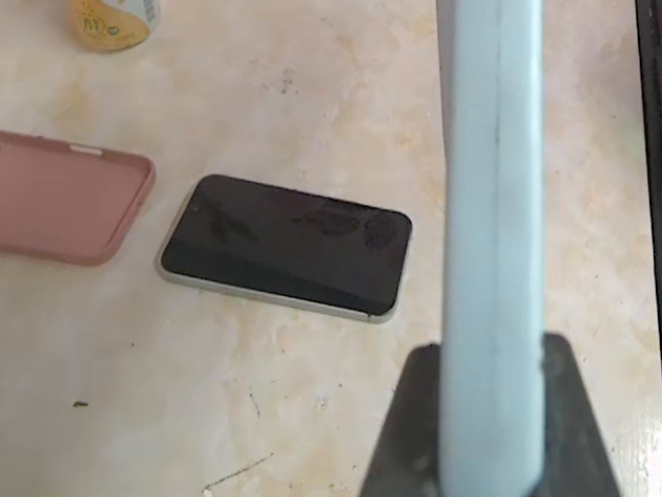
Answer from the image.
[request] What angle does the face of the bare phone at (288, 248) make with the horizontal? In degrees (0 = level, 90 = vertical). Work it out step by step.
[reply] Normal (right, down, forward): [-0.01, -0.55, -0.84]
Up: [-0.02, -0.57, -0.82]
Result: 1°
